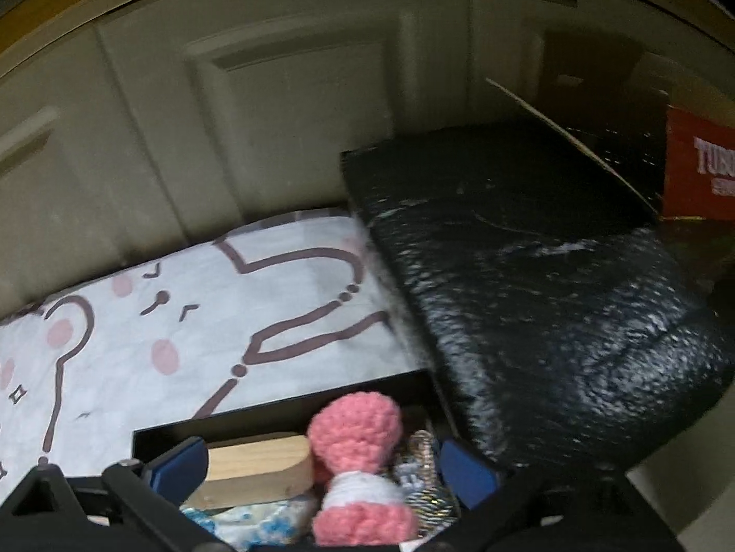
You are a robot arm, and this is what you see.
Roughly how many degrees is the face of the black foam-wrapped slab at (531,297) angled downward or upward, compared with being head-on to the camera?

38 degrees up.

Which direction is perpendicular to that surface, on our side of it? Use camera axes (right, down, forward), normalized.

[-0.13, -0.64, -0.75]

